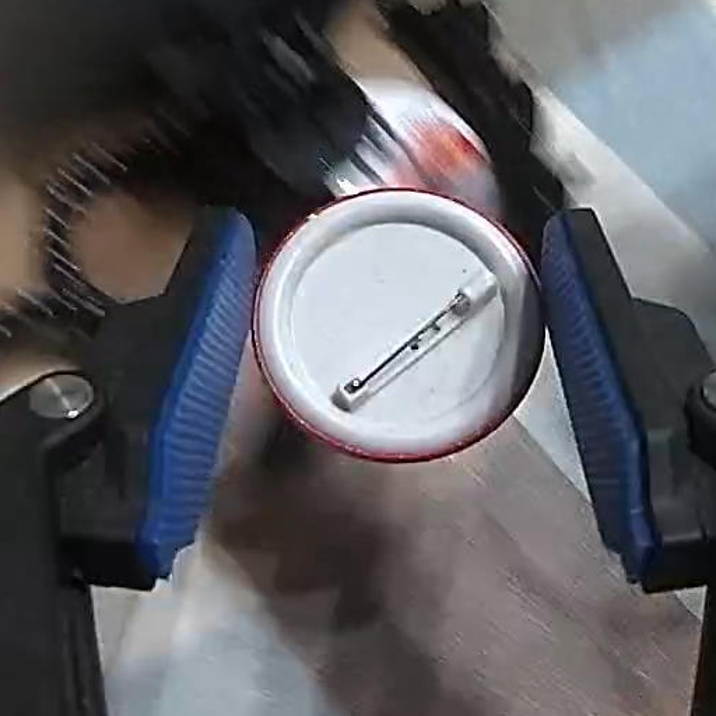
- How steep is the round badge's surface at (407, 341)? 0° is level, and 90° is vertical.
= 6 degrees
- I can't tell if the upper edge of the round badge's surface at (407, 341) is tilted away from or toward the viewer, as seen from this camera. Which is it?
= Away from the viewer
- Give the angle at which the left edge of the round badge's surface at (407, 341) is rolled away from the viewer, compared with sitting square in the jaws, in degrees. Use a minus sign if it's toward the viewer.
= 0
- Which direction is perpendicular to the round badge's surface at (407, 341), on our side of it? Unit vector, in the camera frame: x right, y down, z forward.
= x=-0.03, y=-0.27, z=-0.96
